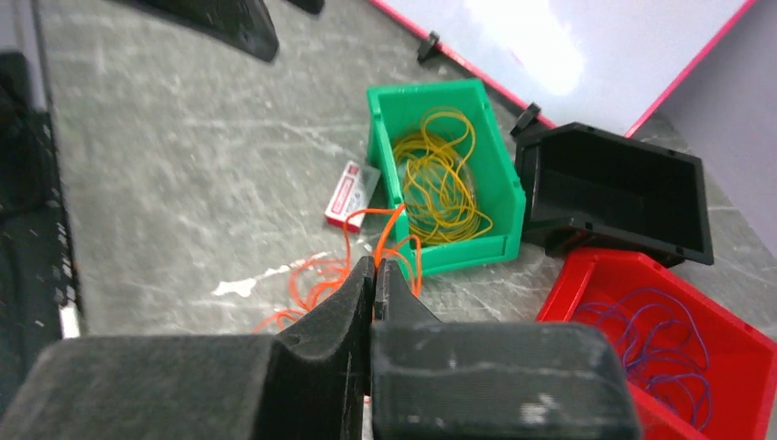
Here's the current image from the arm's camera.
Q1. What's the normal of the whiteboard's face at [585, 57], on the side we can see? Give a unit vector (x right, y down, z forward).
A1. x=-0.39, y=0.06, z=-0.92

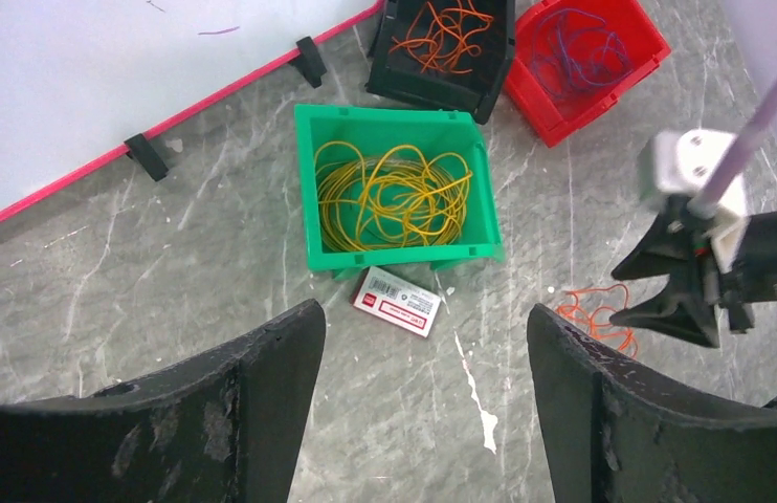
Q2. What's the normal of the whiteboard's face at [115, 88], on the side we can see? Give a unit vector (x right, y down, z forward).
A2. x=0.56, y=0.38, z=-0.74

